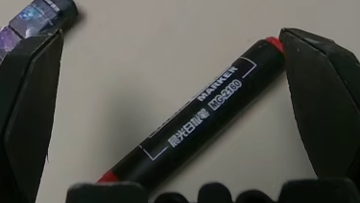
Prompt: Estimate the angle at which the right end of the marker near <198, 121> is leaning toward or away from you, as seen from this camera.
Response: 16° away.

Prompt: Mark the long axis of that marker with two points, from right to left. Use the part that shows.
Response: <284, 46> and <109, 197>

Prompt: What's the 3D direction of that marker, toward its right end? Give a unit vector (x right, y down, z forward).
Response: [0.75, -0.61, 0.26]

